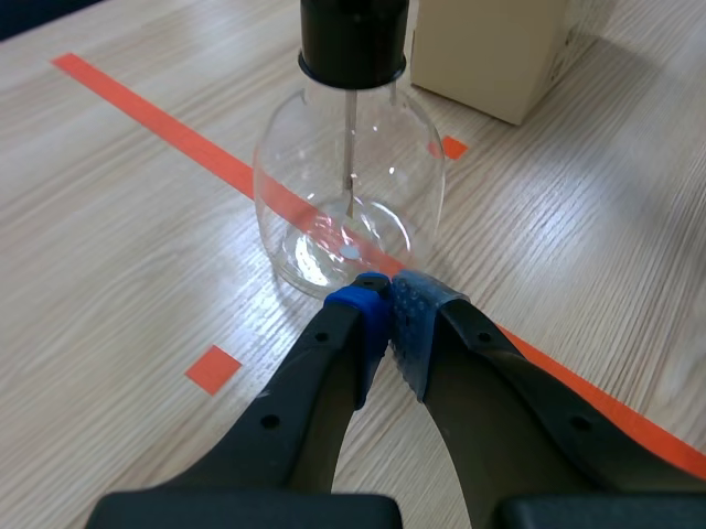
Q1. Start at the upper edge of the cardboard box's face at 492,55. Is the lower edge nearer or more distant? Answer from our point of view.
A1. more distant

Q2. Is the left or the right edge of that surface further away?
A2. left

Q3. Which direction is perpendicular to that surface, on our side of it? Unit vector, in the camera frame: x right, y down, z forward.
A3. (-0.61, 0.61, -0.50)

